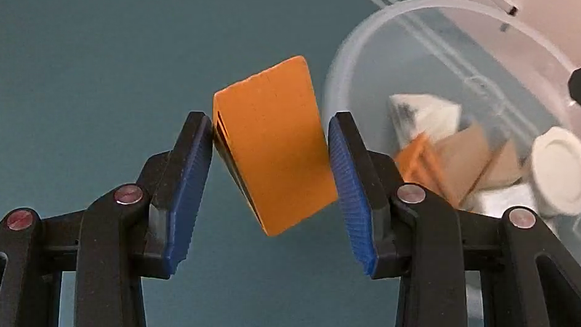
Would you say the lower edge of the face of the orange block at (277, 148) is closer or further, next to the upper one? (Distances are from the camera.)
further

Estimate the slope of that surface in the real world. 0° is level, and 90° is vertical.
53°

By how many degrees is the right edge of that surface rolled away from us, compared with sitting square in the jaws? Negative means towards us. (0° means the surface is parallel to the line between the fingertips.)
21

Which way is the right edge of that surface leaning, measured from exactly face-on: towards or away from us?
away

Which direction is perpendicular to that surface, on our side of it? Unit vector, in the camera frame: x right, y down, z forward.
x=0.41, y=0.44, z=-0.80

